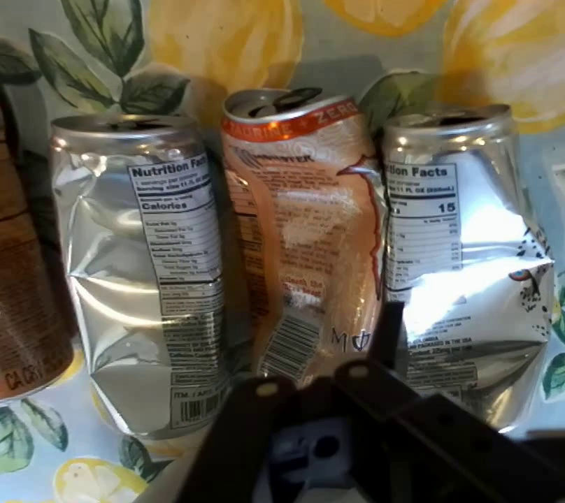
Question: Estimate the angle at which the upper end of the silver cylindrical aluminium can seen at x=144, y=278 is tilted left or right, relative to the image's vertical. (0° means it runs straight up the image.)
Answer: left by 6°

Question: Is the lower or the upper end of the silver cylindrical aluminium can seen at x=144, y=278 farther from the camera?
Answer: lower

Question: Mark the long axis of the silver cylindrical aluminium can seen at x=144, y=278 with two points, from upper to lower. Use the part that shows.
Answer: x=127, y=115 and x=161, y=440

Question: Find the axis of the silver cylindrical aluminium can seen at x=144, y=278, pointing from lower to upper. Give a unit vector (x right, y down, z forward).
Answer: [0.02, -0.91, -0.42]

